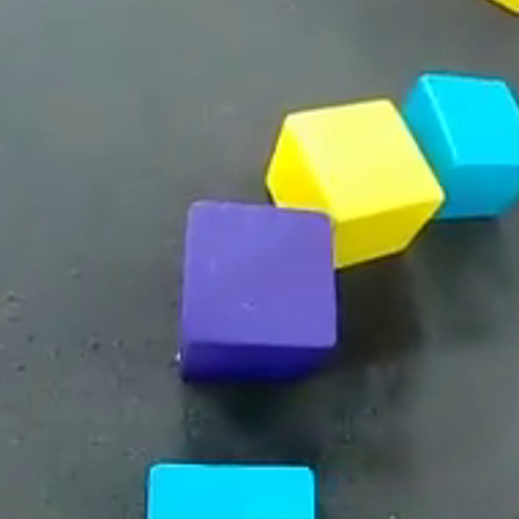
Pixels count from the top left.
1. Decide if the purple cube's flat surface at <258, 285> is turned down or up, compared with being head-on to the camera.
up
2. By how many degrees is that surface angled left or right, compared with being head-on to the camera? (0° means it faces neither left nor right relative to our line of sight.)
right by 10 degrees
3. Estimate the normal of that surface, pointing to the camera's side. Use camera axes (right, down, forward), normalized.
x=0.16, y=-0.41, z=-0.90
